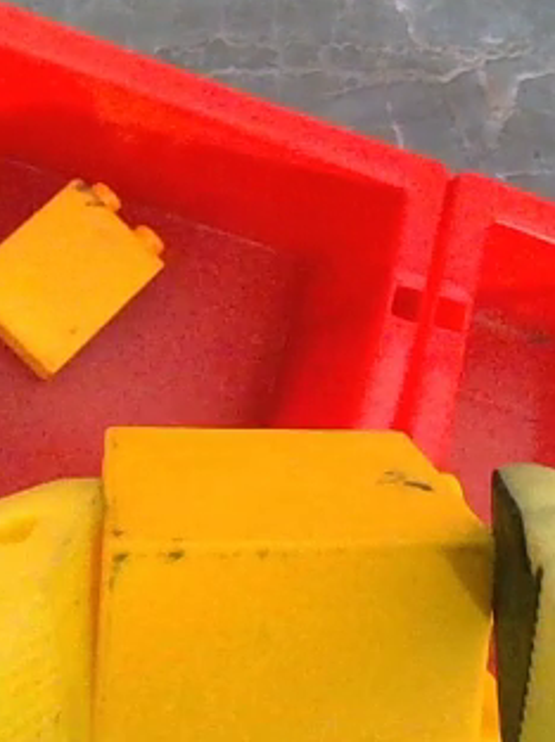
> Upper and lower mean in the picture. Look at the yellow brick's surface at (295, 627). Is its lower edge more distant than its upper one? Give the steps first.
Normal (right, down, forward): (0.21, 0.28, -0.94)
Result: Yes
